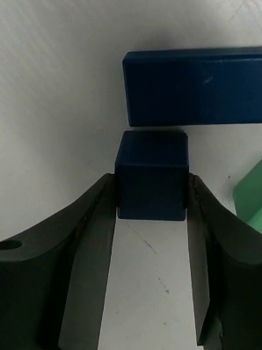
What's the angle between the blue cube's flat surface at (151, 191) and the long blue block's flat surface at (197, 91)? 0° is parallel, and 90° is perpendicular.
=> 1°
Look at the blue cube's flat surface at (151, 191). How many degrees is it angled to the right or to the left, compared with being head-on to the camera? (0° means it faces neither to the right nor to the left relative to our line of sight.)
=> 4° left
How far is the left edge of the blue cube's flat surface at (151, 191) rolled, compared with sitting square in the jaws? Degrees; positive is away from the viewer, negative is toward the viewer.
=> 1
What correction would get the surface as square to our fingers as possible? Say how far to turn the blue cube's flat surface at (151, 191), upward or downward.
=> Turn it 23° down
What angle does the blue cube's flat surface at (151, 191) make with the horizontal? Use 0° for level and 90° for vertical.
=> 1°
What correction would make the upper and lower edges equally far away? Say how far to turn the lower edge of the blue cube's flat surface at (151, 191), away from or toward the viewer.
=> Turn it 36° toward the viewer
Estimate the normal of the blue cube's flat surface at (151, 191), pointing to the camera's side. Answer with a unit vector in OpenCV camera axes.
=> x=-0.11, y=0.55, z=-0.83
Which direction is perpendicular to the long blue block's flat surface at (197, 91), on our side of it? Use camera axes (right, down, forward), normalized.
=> x=-0.13, y=0.54, z=-0.83
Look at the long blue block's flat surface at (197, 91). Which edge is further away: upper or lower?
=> Lower
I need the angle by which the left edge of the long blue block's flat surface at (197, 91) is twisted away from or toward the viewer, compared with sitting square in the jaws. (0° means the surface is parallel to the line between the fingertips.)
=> 2° away
